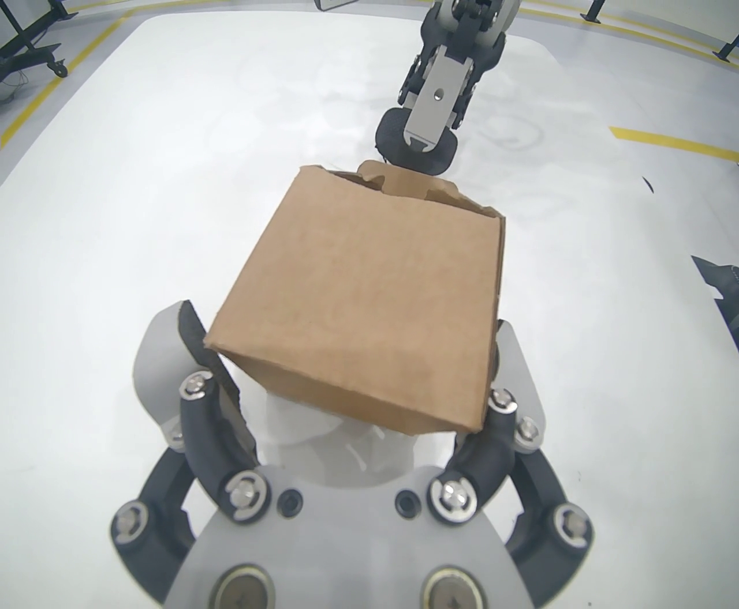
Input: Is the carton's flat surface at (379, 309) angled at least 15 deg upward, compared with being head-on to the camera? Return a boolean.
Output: True
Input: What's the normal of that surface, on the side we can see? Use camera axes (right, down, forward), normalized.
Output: [0.09, -0.49, -0.87]
